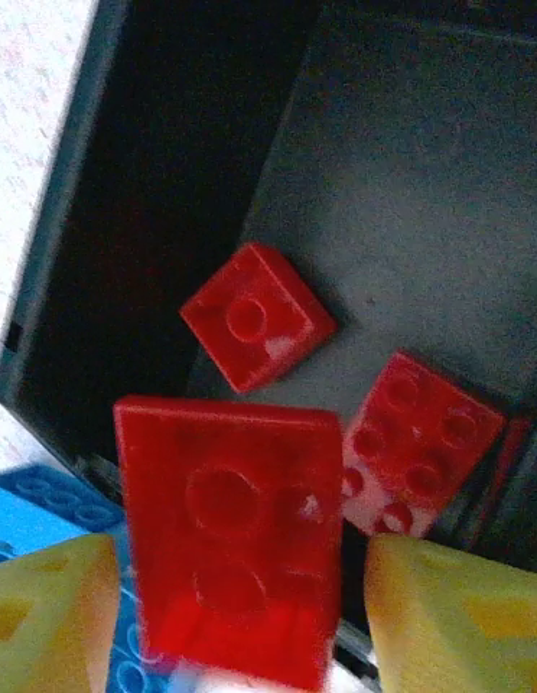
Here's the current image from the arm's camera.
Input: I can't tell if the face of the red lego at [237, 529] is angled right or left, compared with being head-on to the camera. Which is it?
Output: left
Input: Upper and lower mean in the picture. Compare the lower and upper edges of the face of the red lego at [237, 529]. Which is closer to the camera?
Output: the upper edge
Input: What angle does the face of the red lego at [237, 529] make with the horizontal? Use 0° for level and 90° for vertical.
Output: 20 degrees
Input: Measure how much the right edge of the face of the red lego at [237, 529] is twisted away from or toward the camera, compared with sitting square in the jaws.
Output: toward the camera by 13 degrees
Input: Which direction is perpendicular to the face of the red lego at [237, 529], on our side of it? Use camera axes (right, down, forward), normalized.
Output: [-0.18, 0.25, -0.95]
